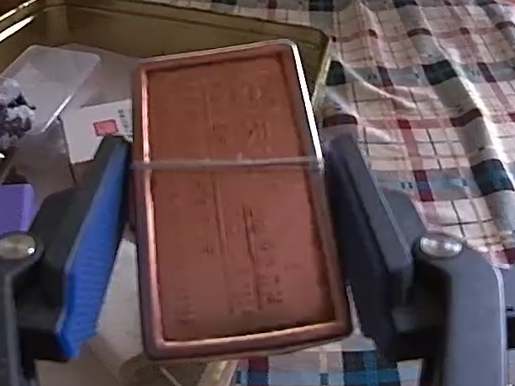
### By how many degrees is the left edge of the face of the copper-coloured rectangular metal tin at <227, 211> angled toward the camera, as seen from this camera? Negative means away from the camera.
-5

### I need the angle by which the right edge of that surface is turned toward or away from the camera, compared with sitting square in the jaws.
6 deg toward the camera

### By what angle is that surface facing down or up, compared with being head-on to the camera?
20 deg up

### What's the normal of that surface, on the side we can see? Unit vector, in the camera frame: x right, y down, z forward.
x=-0.03, y=-0.38, z=-0.93

